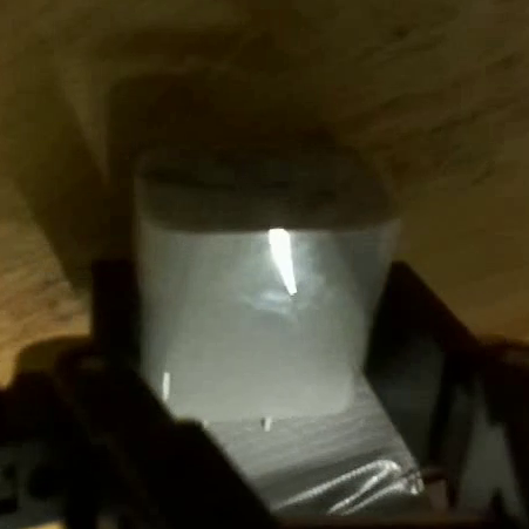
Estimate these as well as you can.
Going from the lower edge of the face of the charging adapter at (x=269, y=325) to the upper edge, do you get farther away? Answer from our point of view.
Nope.
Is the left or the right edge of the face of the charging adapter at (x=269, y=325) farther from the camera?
The right edge.
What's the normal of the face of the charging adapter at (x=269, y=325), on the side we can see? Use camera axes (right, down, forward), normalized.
(0.22, 0.54, -0.81)
